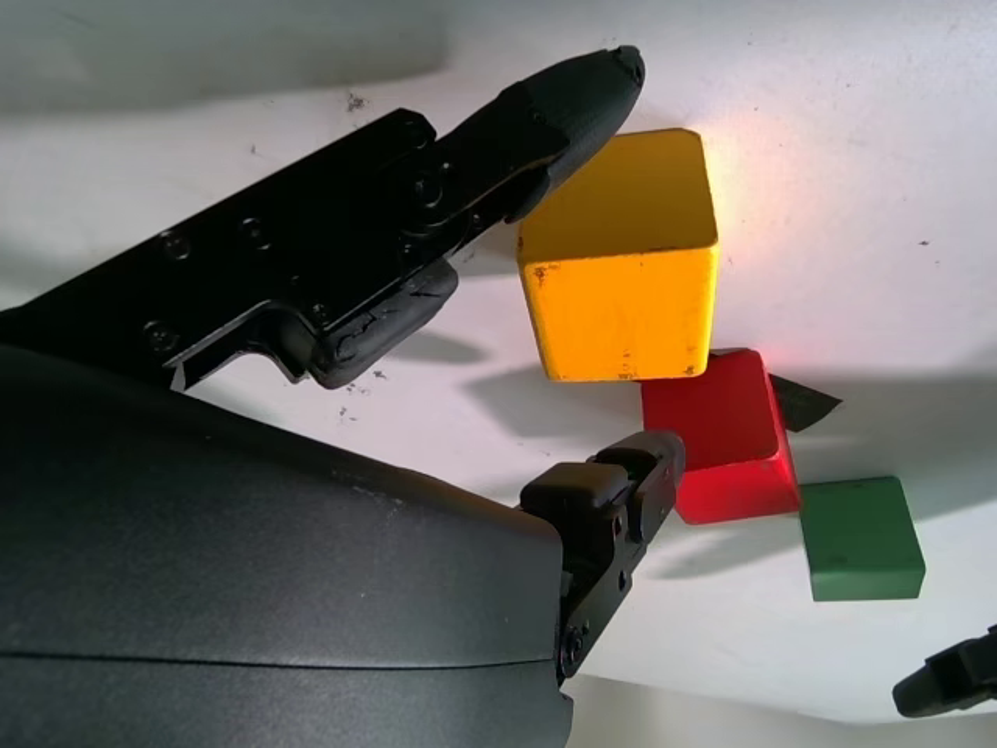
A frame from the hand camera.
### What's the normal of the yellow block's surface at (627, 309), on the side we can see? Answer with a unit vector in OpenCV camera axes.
[-0.12, 0.78, -0.62]

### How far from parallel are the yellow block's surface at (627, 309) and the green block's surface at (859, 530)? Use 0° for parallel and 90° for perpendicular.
88 degrees

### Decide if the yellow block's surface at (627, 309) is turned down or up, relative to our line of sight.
down

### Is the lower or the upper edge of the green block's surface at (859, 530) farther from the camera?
upper

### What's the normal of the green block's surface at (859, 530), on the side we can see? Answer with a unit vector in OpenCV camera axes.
[-0.43, -0.57, -0.70]

